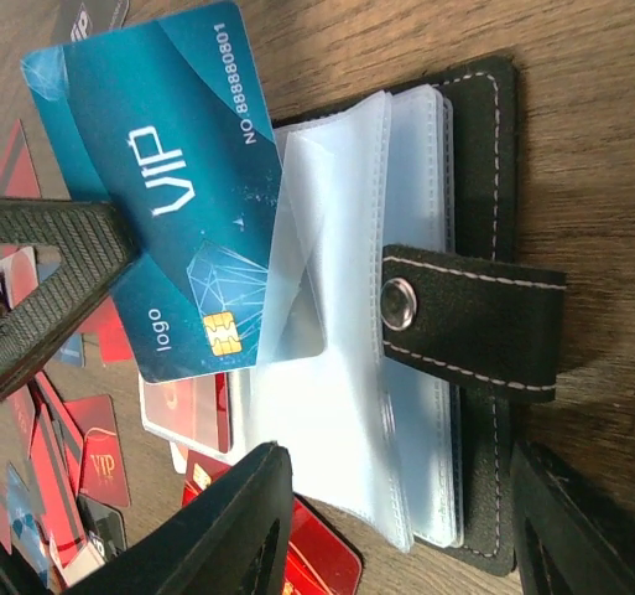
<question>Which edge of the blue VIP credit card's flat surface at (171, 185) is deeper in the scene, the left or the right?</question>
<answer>Left.</answer>
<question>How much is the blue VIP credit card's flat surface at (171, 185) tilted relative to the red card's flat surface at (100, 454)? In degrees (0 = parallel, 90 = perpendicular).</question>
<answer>39 degrees.</answer>
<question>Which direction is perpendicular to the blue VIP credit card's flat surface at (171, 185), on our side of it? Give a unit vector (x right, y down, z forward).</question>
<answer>x=-0.14, y=0.23, z=-0.96</answer>
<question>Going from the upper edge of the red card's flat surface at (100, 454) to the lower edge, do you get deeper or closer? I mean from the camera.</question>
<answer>Deeper.</answer>
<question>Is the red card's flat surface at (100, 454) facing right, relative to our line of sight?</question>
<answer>No.</answer>
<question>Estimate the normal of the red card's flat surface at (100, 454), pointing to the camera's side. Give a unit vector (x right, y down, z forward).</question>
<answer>x=-0.73, y=0.10, z=-0.67</answer>
